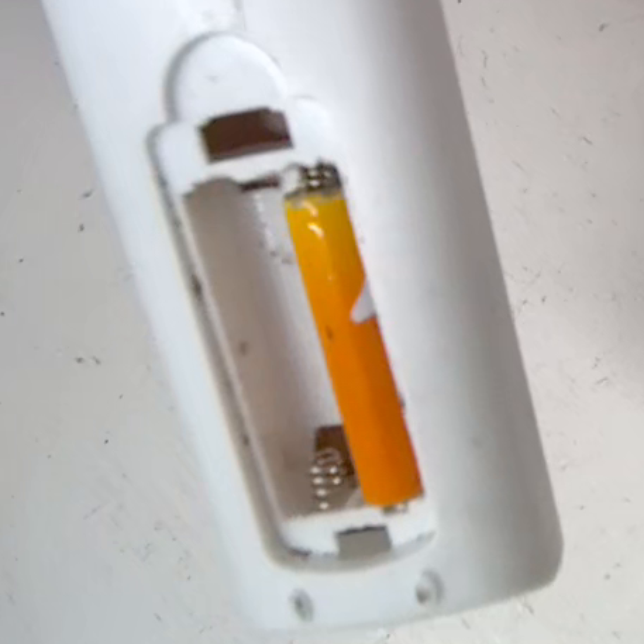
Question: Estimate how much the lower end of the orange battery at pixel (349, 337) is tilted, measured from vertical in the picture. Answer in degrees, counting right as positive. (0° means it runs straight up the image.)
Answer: 16

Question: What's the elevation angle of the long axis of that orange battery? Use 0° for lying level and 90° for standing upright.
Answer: 33 degrees

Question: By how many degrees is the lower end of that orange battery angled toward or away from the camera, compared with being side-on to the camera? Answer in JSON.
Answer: {"direction": "away", "degrees": 13}

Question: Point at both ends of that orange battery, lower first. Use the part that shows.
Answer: (397, 505) and (302, 168)

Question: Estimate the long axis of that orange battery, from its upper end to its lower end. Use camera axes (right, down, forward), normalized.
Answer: [0.28, 0.94, 0.19]

